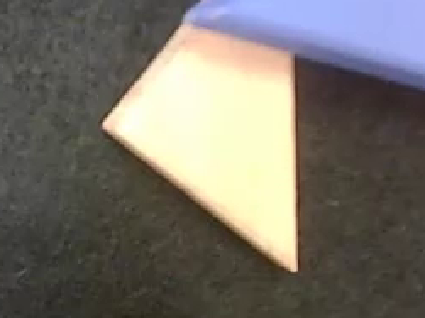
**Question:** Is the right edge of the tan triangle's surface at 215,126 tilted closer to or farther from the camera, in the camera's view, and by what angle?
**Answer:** farther by 20 degrees

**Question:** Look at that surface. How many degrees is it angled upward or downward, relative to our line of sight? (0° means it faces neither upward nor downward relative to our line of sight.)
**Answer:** down by 6 degrees

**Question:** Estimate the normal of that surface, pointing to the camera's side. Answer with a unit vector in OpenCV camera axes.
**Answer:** (0.33, 0.14, -0.93)

